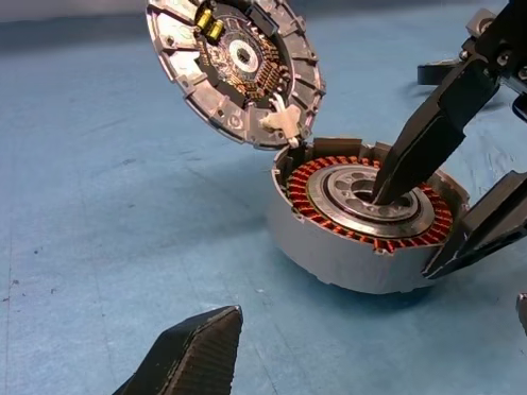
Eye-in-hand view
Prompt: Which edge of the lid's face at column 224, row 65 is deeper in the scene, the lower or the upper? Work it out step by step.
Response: Normal (right, down, forward): x=0.61, y=-0.11, z=-0.78
Result: upper

